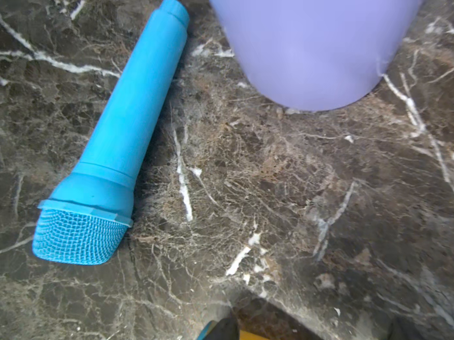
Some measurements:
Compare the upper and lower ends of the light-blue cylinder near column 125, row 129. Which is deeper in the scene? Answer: the upper end
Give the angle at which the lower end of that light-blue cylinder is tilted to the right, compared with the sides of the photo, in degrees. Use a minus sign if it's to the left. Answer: -23
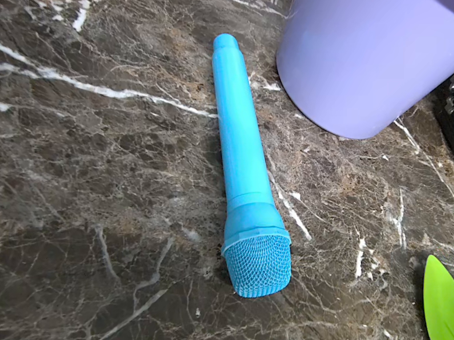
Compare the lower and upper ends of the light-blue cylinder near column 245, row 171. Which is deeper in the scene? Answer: the upper end
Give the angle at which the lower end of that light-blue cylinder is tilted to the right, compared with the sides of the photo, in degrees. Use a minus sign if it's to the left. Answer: 9
